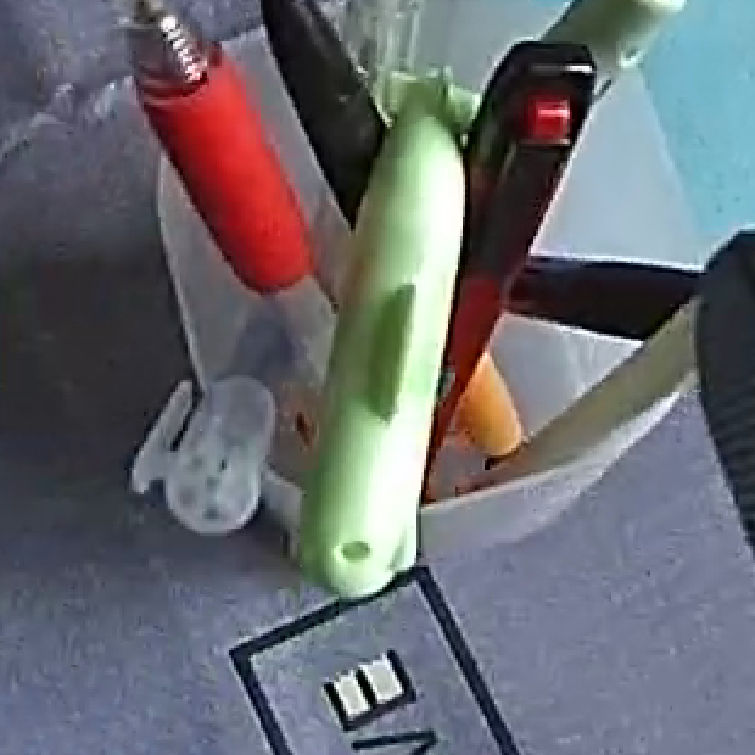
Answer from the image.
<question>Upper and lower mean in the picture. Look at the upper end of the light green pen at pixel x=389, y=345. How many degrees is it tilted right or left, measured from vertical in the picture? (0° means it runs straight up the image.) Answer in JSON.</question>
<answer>{"direction": "right", "degrees": 9}</answer>
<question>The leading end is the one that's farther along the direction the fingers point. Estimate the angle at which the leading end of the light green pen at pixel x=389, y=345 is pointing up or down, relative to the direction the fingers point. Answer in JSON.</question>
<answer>{"direction": "up", "degrees": 43}</answer>
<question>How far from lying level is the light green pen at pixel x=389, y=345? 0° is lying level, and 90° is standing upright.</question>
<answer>0 deg</answer>
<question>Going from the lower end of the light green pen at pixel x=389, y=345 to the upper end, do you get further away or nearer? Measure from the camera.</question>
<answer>Further away</answer>
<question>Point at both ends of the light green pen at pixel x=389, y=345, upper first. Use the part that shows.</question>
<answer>x=428, y=91 and x=348, y=598</answer>
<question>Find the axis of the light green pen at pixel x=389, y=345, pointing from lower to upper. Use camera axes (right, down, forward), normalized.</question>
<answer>x=0.15, y=-0.96, z=0.22</answer>
